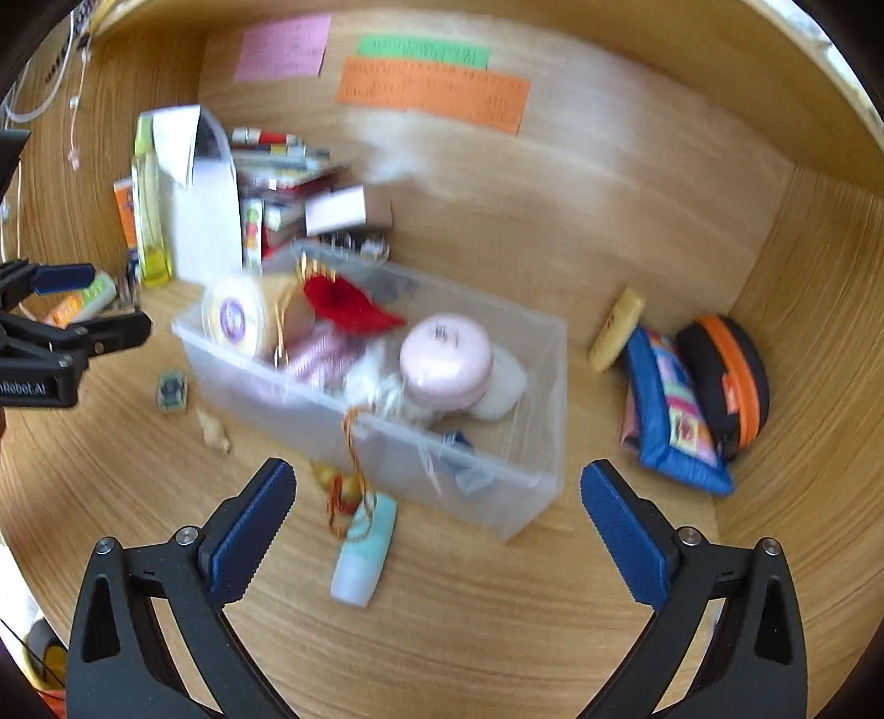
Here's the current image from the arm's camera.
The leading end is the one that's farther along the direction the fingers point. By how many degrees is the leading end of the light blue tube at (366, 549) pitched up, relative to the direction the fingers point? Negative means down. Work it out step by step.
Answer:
Ends: upper (386, 494); lower (346, 603)
Axis, lower to upper (right, down, forward): (0.20, -0.58, 0.79)
Fingers: (-0.02, -0.23, 0.97)
Result: 23
